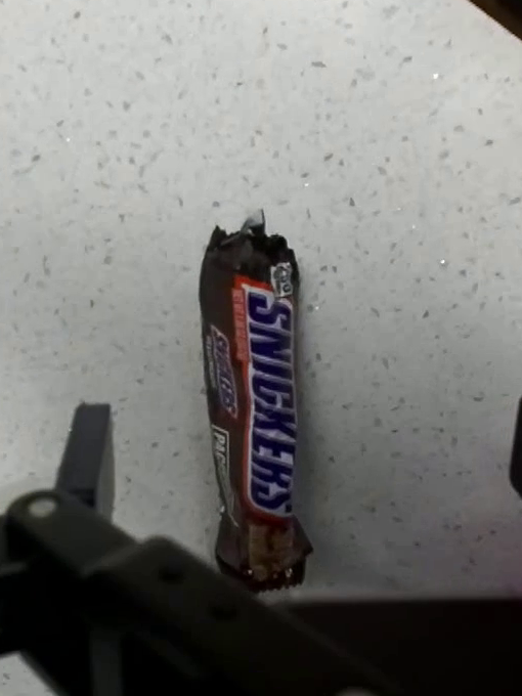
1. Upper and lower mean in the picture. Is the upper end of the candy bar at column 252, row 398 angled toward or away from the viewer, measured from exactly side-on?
toward
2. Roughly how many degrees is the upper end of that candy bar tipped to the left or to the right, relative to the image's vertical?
2° left
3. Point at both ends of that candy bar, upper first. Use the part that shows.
column 246, row 211 and column 259, row 592
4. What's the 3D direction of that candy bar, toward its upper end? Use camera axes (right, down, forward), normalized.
[-0.03, -0.97, -0.26]
